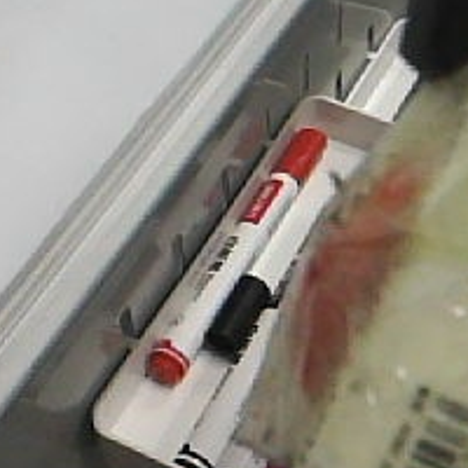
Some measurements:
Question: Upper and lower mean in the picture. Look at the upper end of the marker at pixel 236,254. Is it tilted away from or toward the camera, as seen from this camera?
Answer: Away.

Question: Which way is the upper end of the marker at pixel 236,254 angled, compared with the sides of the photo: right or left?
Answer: Right.

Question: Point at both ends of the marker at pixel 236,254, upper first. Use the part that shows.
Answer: 317,130 and 155,380

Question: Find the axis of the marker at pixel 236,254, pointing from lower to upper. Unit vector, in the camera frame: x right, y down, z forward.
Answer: [0.44, -0.66, 0.62]

